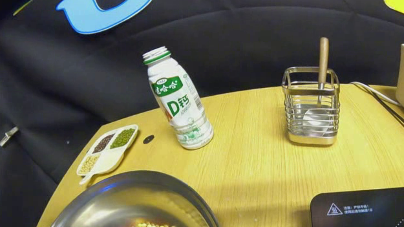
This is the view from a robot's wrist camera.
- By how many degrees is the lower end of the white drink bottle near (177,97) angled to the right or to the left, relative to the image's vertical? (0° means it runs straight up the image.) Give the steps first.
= Ends: lower (203,146); upper (153,49)
Result: 27 deg right
